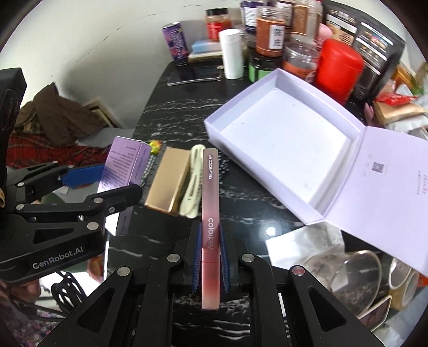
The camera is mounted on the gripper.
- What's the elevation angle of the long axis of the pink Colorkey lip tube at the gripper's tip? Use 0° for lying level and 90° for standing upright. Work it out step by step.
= Ends: upper (x=210, y=148); lower (x=210, y=309)
Axis, lower to upper (right, down, forward): x=-0.01, y=-0.93, z=0.36
Up: x=-0.15, y=-0.38, z=-0.91
Result: 1°.
